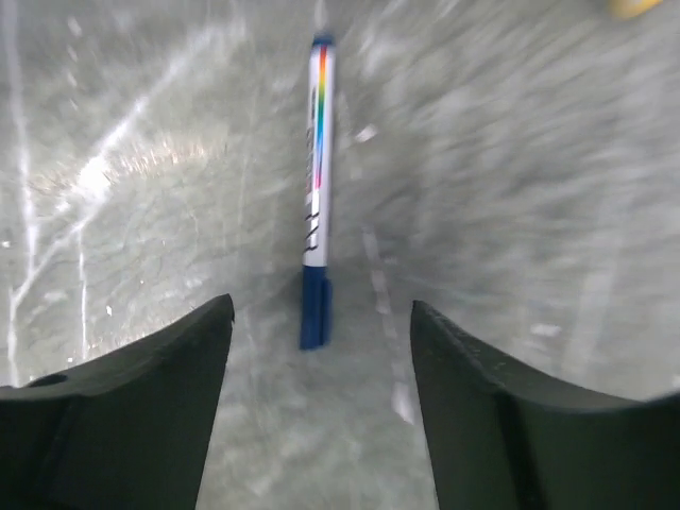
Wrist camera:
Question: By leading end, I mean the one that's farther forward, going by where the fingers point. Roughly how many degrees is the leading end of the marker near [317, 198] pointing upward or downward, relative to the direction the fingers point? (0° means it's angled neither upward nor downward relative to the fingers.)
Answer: Up by 48 deg.

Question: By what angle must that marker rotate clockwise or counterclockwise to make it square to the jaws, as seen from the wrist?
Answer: Turn it CCW by 2 deg.

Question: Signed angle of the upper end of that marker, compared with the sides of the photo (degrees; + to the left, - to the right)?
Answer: -2

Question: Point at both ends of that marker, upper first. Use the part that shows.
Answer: [322, 33] and [313, 349]

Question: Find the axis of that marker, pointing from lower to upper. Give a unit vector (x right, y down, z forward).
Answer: (0.04, -0.99, -0.14)

